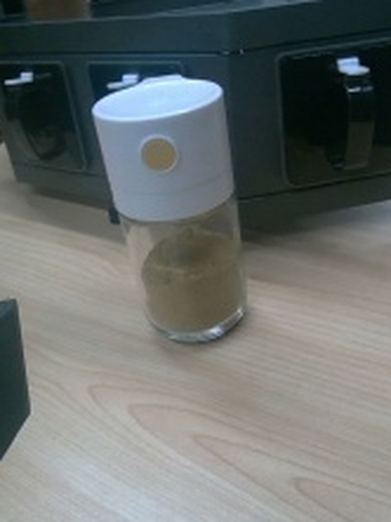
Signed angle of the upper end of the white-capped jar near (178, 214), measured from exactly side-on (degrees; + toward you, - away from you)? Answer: 32
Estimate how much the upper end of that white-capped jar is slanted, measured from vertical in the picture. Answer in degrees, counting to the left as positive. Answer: 13
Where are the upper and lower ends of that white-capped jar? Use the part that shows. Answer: (148, 80) and (206, 340)
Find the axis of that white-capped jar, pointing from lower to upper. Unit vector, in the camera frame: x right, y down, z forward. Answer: [-0.17, -0.80, -0.57]
